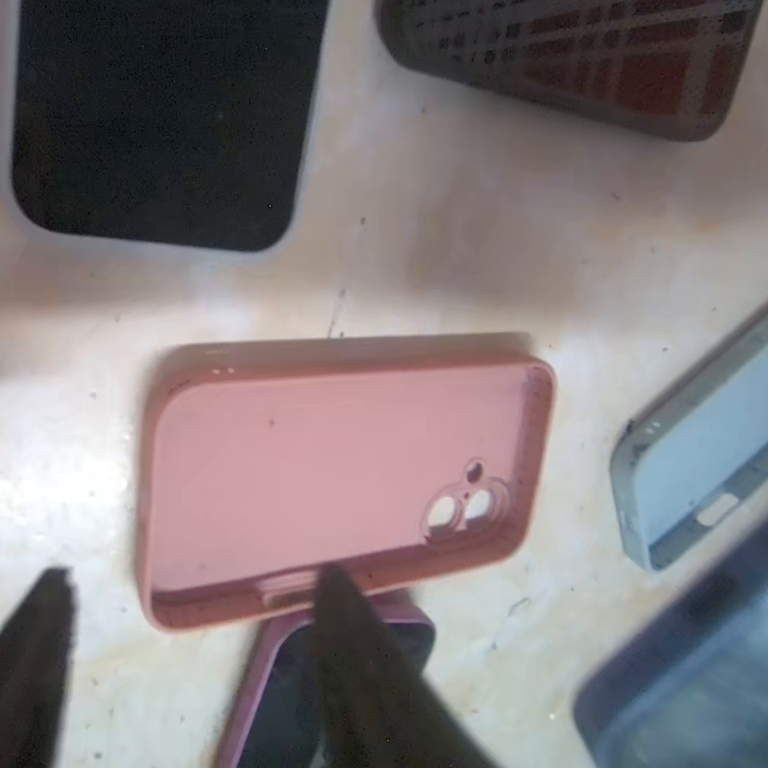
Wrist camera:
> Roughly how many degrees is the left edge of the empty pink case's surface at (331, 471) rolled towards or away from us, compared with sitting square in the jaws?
19° towards.
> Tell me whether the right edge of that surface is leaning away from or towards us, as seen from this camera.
Away.
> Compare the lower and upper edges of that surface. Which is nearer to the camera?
Upper.
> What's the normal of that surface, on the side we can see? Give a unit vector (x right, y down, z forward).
[0.62, 0.35, -0.70]
